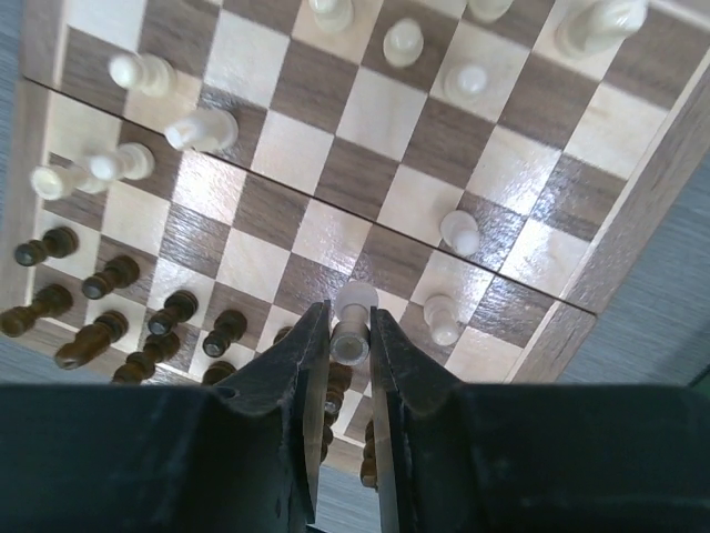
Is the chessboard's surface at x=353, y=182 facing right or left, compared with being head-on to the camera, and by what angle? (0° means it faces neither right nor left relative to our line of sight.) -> 6° left
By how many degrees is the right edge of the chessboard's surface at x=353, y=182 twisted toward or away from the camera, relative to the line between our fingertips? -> 5° toward
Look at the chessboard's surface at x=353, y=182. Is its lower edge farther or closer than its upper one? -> farther
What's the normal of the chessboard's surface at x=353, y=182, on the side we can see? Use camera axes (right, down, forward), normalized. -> [-0.10, 0.33, -0.94]
